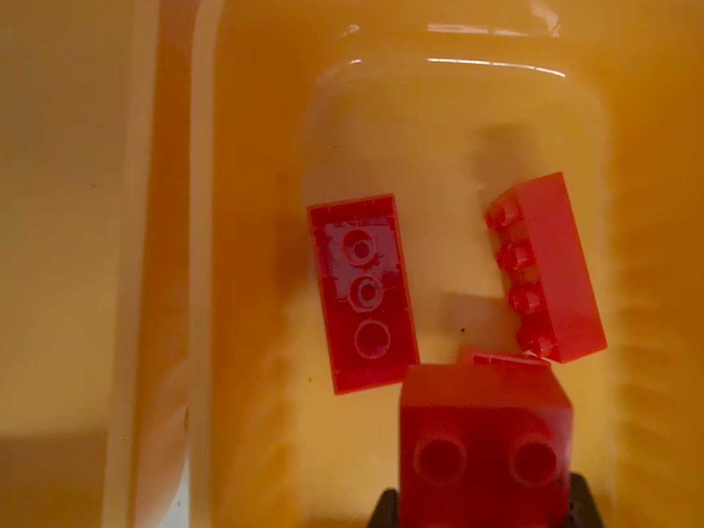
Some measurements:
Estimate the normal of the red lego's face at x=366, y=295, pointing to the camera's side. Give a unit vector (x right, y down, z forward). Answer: x=-0.08, y=-0.05, z=-1.00
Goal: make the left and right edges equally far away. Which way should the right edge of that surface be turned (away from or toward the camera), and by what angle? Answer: Turn it away from the camera by 3 degrees.
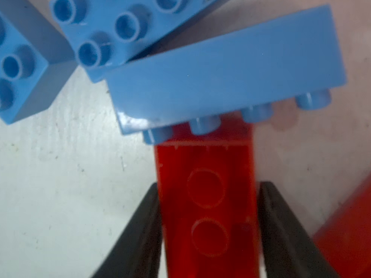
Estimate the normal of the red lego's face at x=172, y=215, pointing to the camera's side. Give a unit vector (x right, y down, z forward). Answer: x=-0.10, y=0.34, z=-0.93
